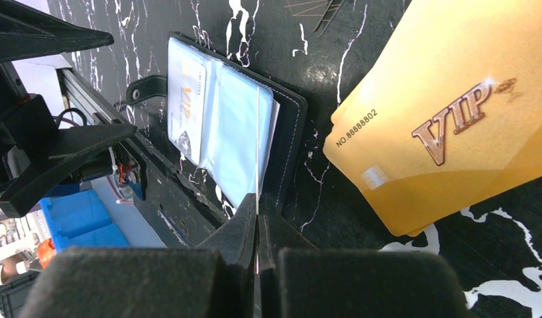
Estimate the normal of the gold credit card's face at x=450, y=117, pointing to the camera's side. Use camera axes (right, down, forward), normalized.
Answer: (-0.72, 0.26, -0.65)
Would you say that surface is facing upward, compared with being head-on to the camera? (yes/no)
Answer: No
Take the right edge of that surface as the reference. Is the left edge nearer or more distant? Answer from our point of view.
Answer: More distant
